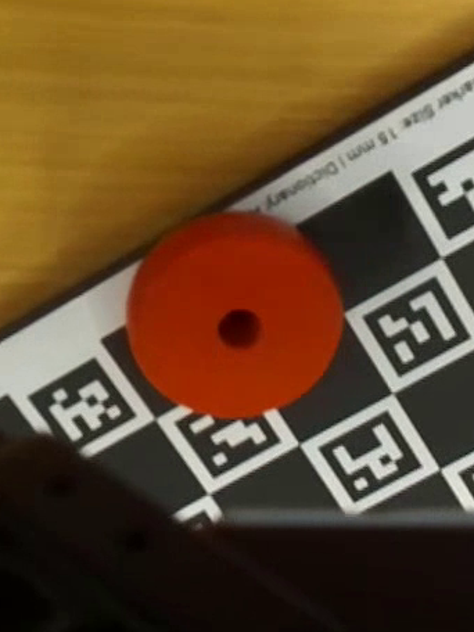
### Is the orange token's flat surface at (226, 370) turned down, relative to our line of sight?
yes

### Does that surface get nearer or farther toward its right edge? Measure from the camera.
farther

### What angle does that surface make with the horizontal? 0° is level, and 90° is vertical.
6 deg

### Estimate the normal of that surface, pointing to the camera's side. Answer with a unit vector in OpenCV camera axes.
x=0.17, y=0.41, z=-0.90

